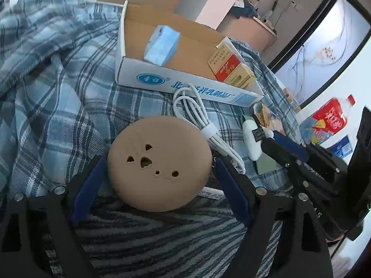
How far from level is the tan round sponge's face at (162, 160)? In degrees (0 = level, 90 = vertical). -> 22 deg.
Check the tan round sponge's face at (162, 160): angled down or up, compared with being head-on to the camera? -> Up.
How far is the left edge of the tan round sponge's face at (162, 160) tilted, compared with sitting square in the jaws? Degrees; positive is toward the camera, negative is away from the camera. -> -1
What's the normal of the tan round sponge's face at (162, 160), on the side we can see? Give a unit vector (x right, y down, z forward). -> [0.12, -0.46, -0.88]
